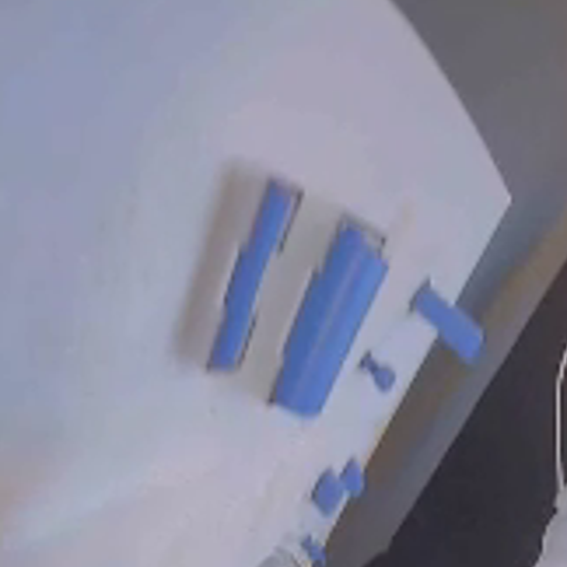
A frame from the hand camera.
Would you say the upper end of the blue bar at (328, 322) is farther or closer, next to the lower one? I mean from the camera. Closer.
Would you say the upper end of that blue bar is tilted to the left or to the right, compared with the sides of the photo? Right.
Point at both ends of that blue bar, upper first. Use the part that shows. (367, 232) and (292, 410)
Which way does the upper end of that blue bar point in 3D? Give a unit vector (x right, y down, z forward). [0.39, -0.89, -0.25]
